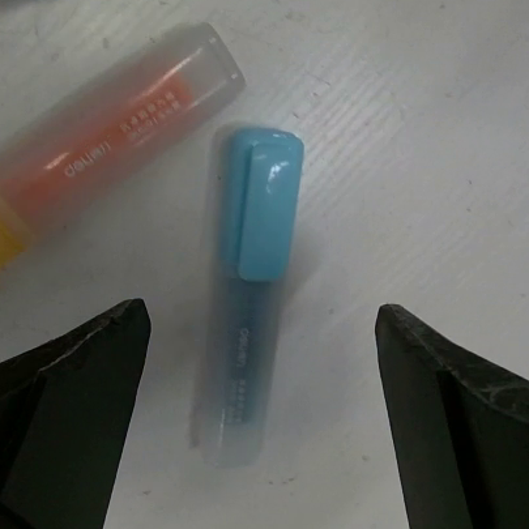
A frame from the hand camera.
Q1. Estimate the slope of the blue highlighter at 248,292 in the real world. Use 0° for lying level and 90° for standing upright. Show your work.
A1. Ends: upper 274,129; lower 221,462
Axis, lower to upper (right, down, forward): x=0.16, y=-0.92, z=-0.35
Up: x=0.26, y=0.31, z=-0.92
Result: 5 deg

